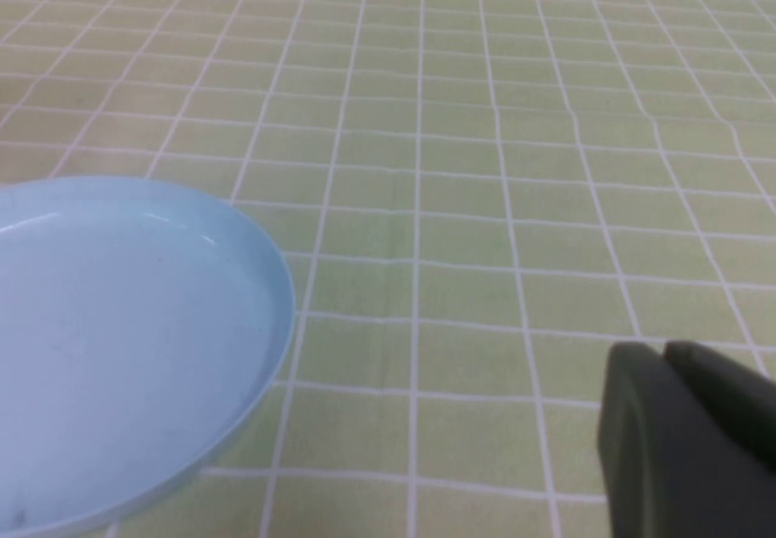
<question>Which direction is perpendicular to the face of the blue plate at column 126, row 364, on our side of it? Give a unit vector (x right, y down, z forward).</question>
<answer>(0.05, -0.75, -0.66)</answer>
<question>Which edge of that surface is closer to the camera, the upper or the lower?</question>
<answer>the lower edge</answer>
